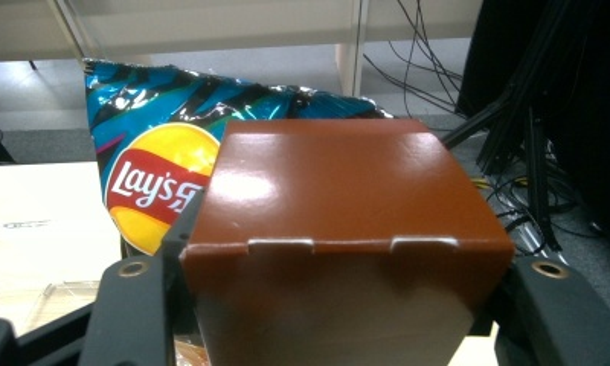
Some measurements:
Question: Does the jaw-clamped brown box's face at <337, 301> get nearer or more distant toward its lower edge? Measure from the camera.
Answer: More distant

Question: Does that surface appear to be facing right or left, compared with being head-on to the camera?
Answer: Right

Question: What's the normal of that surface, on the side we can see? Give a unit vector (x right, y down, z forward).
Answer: [0.08, 0.53, -0.84]

